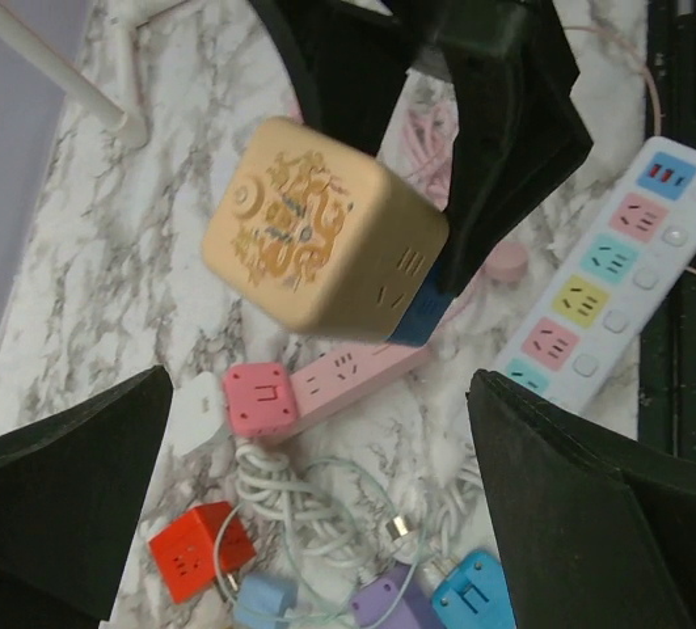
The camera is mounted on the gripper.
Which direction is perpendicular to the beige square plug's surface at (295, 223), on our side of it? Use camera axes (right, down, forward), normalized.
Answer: x=-0.47, y=-0.11, z=-0.88
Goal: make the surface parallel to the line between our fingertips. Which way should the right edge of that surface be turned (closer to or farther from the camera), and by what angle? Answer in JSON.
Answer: {"turn": "farther", "degrees": 28}
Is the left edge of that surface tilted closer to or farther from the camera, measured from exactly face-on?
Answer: farther
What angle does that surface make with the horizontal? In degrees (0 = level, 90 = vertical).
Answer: 13 degrees
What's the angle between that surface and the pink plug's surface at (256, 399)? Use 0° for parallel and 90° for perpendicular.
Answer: 55 degrees
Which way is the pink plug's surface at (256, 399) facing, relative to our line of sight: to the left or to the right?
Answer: right
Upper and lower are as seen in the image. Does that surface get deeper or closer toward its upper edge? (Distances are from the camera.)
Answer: deeper
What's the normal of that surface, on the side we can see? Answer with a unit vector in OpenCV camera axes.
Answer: x=0.29, y=-0.63, z=-0.72
